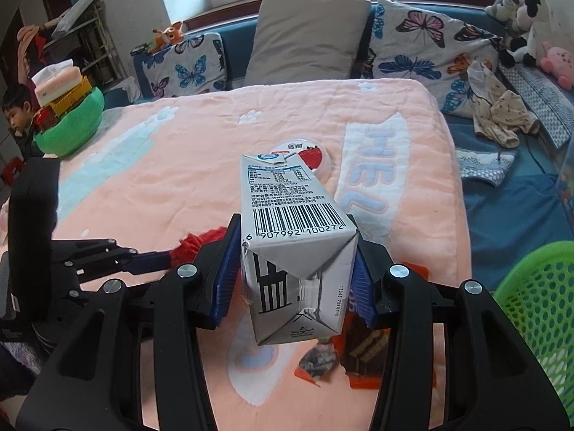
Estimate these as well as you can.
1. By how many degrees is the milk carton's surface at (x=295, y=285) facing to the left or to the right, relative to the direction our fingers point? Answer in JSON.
{"direction": "right", "degrees": 10}
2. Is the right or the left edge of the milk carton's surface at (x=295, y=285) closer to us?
The left edge
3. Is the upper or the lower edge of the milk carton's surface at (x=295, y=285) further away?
The lower edge
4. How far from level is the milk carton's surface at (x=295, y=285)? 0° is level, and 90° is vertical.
70°
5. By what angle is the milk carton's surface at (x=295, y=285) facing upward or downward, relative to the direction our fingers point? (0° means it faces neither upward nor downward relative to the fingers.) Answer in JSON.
{"direction": "down", "degrees": 2}
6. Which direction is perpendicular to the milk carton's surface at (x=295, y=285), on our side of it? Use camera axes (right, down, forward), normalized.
x=0.16, y=0.49, z=-0.86
